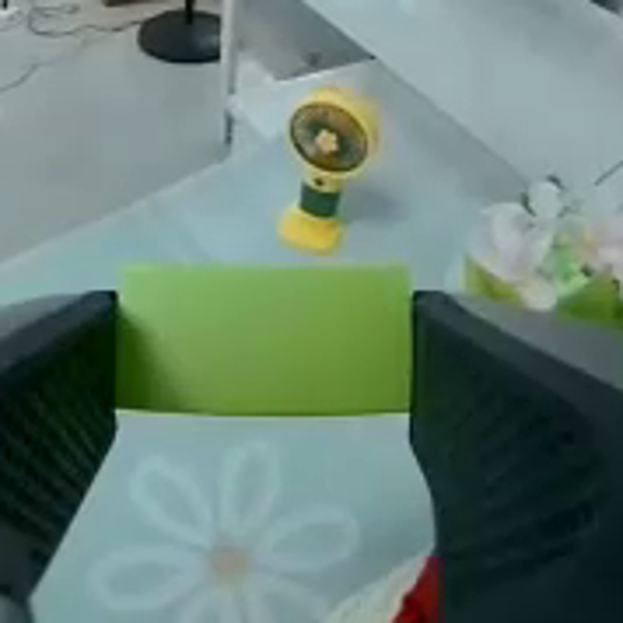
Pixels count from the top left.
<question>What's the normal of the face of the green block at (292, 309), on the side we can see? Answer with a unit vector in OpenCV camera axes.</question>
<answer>x=0.13, y=0.08, z=-0.99</answer>
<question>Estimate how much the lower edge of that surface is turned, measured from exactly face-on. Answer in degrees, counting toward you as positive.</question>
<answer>-5</answer>
